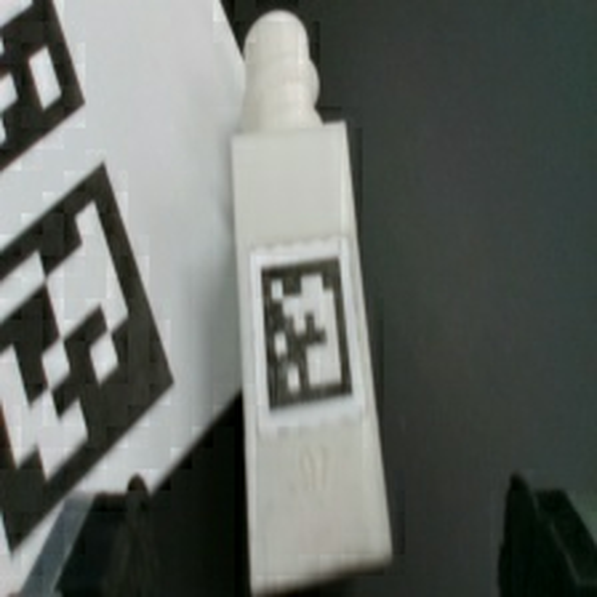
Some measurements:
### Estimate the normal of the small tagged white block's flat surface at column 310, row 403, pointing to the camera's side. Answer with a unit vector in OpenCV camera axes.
x=0.04, y=-0.39, z=-0.92

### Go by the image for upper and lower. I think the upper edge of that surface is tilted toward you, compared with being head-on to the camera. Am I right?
no

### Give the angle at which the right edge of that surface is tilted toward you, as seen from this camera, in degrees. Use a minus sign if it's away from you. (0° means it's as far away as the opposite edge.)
-4

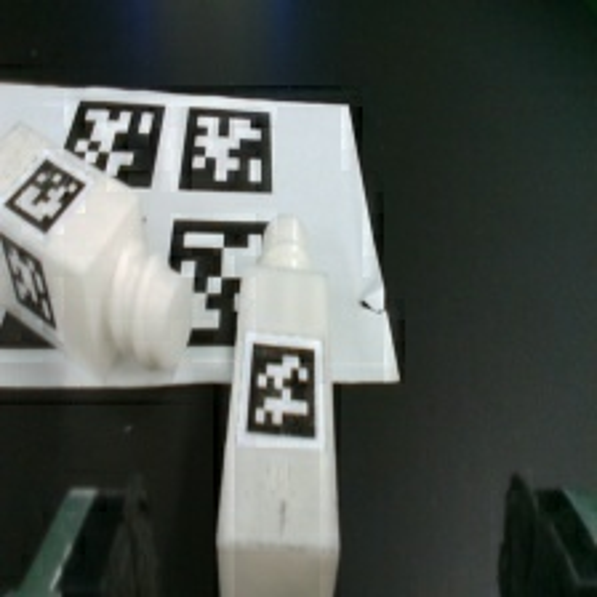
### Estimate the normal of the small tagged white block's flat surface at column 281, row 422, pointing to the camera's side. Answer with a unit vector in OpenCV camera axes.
x=0.05, y=-0.73, z=-0.68

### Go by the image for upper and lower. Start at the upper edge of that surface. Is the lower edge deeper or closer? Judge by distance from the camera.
closer

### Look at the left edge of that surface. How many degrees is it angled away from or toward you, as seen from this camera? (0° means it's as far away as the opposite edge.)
1 deg toward me

